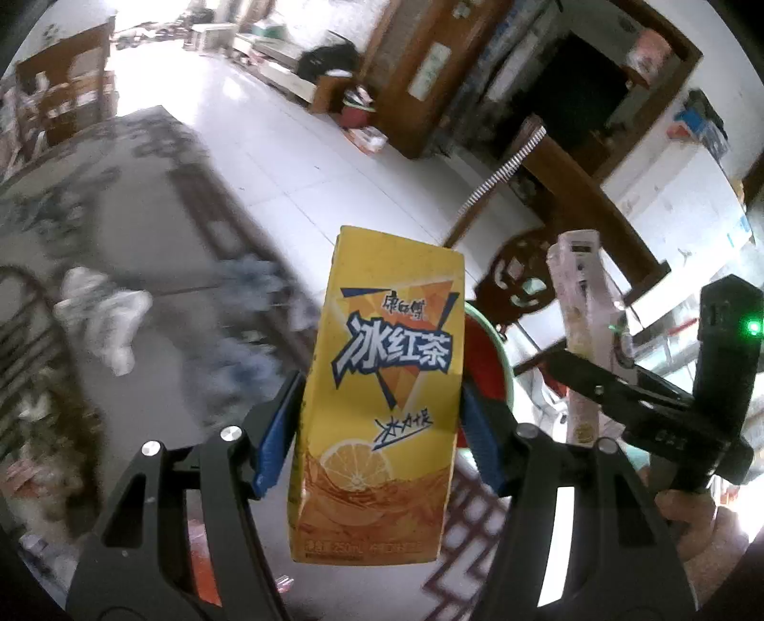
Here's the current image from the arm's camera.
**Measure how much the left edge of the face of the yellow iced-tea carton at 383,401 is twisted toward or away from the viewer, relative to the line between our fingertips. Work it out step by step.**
Normal (right, down, forward): [0.26, -0.25, -0.93]
Line between the fingertips: [1.00, 0.01, 0.02]
Result: 14° toward the viewer

